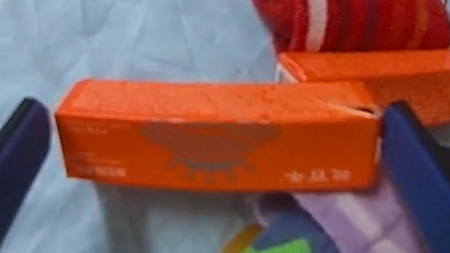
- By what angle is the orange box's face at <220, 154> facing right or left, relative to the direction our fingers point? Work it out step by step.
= Normal (right, down, forward): [-0.06, 0.45, -0.89]
Fingers: [-0.03, -0.54, 0.84]
Result: Left by 6°
